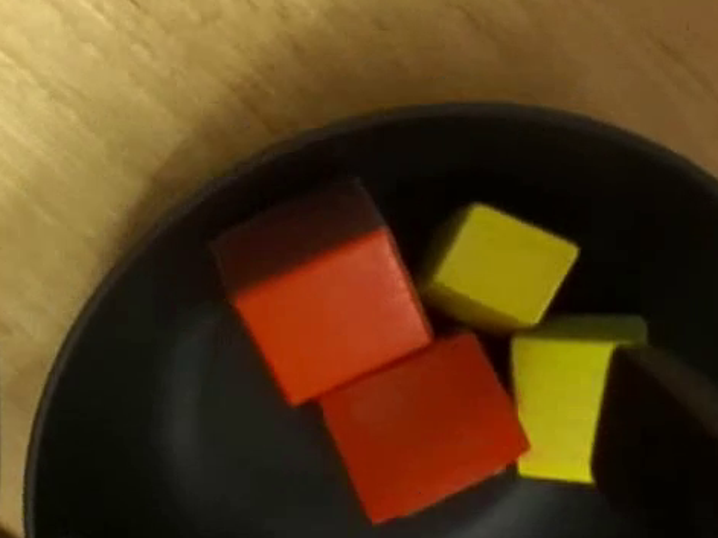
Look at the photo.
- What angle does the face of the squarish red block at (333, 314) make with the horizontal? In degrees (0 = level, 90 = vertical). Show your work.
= Normal (right, down, forward): (0.19, 0.32, -0.93)
Up: (0.18, 0.27, -0.95)
Result: 3 degrees
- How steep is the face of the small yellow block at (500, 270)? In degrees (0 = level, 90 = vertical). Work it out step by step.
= Normal (right, down, forward): (0.14, 0.26, -0.95)
Up: (0.18, 0.27, -0.95)
Result: 2 degrees
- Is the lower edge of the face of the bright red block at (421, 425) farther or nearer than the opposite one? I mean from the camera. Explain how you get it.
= Normal (right, down, forward): (0.15, 0.21, -0.97)
Result: farther
